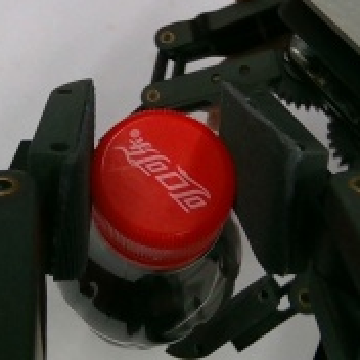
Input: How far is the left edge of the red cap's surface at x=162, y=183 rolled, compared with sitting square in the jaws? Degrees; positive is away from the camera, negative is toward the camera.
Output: -3
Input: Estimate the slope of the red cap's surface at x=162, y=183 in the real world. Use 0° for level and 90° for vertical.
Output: 5 deg
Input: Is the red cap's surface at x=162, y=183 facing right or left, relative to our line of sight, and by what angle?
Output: right by 8 deg
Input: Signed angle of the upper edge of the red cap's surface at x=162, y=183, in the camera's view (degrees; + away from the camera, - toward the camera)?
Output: 22
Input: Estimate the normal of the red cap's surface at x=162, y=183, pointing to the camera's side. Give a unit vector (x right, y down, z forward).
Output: [0.16, -0.37, -0.91]
